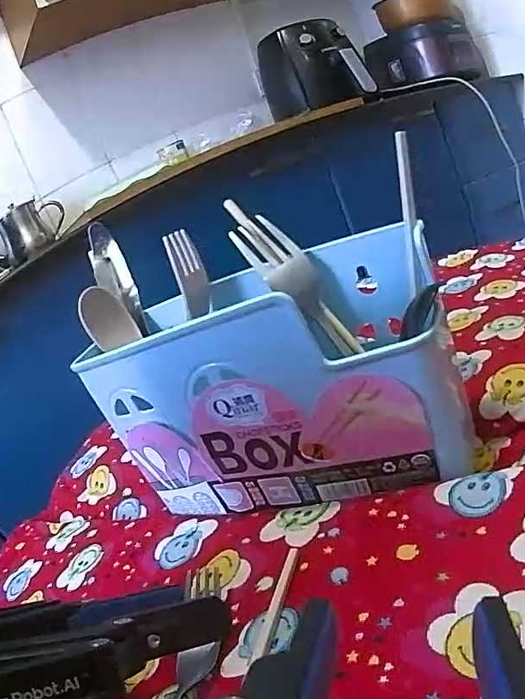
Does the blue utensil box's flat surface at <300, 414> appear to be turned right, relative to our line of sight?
no
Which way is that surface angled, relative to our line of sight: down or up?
down
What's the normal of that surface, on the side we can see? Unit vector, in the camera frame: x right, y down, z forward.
(-0.30, 0.46, -0.84)
